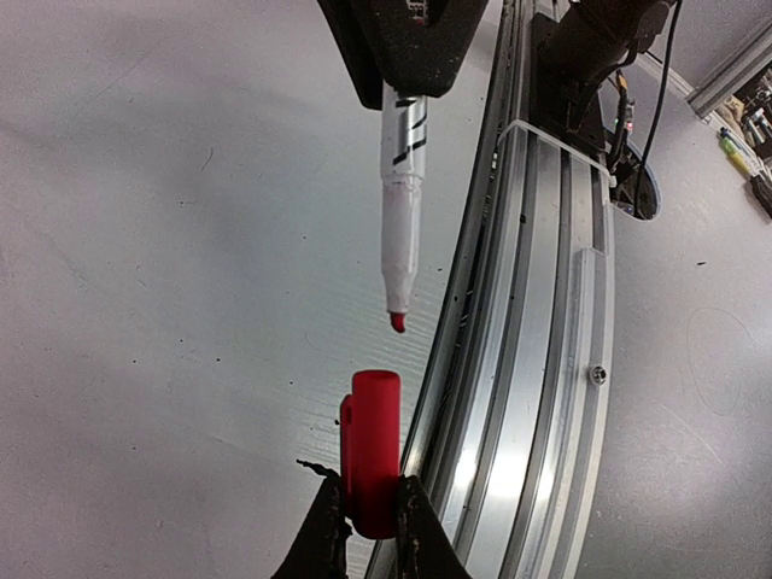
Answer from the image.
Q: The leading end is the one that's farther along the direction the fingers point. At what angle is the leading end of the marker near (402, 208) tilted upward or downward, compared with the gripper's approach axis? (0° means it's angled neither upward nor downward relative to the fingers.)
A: 71° upward
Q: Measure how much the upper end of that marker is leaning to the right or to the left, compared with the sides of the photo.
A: 1° to the right
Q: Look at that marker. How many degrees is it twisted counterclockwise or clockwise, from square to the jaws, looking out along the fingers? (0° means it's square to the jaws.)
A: 2° clockwise
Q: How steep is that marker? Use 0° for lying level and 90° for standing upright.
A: 28°
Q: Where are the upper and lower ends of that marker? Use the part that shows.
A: (404, 84) and (398, 332)
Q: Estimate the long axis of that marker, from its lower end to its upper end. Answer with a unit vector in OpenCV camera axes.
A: (0.03, -0.99, -0.13)
